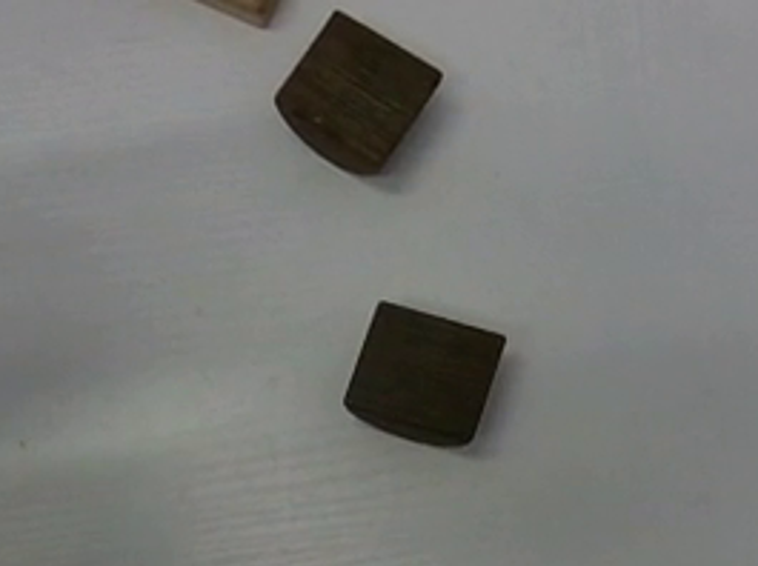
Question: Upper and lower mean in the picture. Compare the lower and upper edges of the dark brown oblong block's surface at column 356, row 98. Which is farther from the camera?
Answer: The upper edge.

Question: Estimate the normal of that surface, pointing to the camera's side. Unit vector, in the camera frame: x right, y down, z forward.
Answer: [0.00, -0.33, -0.94]

